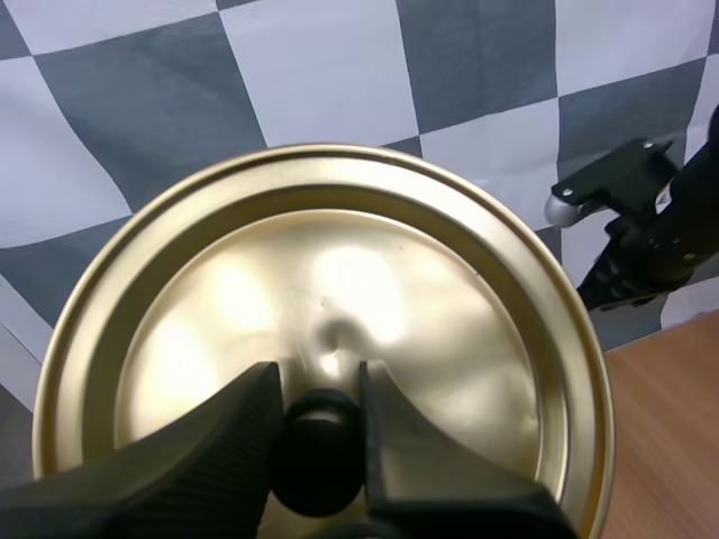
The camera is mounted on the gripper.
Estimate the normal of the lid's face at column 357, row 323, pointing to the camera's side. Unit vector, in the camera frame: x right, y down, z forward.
x=-0.01, y=-0.14, z=-0.99
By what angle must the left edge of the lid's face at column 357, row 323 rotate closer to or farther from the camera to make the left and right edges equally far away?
Turn it 1 degree closer to the camera
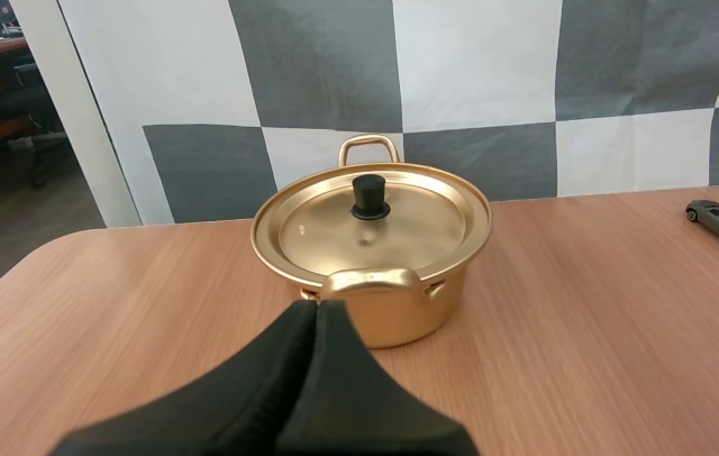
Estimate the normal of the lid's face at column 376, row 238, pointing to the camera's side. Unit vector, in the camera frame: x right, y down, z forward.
x=-0.04, y=-0.86, z=-0.51
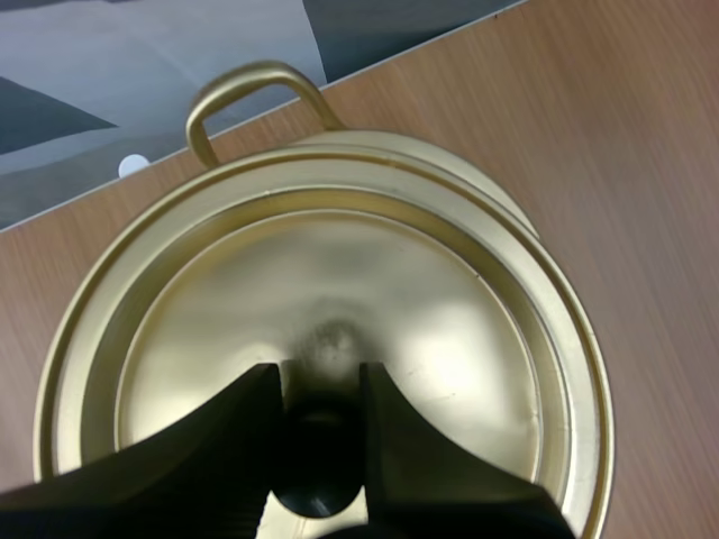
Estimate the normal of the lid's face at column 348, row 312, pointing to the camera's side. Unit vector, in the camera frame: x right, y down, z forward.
x=-0.04, y=-0.02, z=-1.00
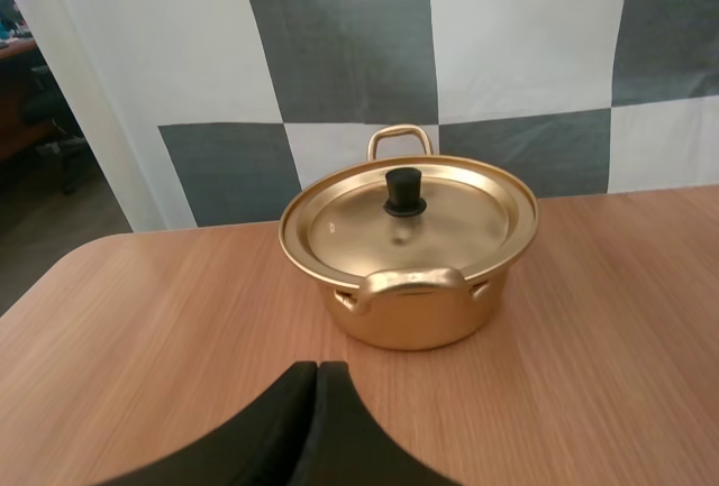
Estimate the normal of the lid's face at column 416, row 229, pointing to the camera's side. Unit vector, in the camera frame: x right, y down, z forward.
x=-0.09, y=-0.84, z=-0.53
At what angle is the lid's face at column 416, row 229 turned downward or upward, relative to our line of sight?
59 degrees up
